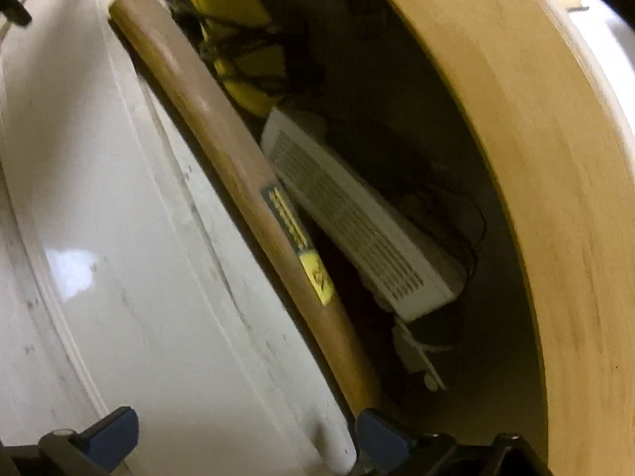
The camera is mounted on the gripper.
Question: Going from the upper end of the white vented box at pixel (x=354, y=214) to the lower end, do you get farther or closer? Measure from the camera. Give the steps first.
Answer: Ends: lower (x=439, y=313); upper (x=258, y=125)
Axis, upper to lower (right, down, forward): [0.65, 0.71, -0.25]
Result: closer

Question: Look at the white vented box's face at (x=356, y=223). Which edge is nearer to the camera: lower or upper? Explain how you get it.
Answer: Normal (right, down, forward): [-0.54, 0.18, -0.82]
Result: the upper edge

